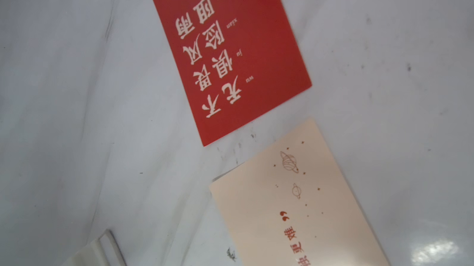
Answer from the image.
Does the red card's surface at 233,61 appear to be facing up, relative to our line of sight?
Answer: yes
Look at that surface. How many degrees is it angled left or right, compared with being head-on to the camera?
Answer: 35° left
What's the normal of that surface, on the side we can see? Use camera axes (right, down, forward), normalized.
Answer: [-0.54, -0.09, -0.83]
